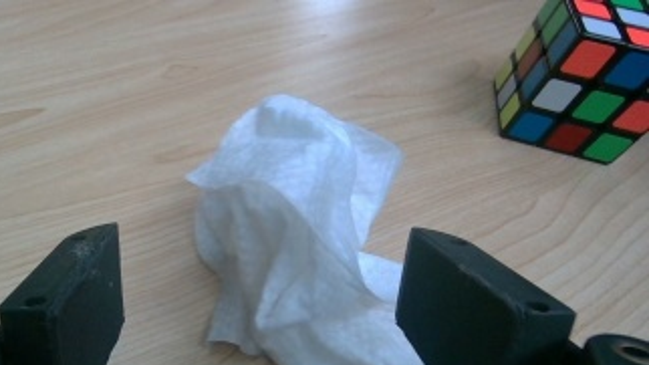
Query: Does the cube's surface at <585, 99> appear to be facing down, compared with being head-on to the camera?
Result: yes
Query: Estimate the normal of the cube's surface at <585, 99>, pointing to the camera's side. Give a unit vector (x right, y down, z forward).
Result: (-0.19, 0.67, -0.71)
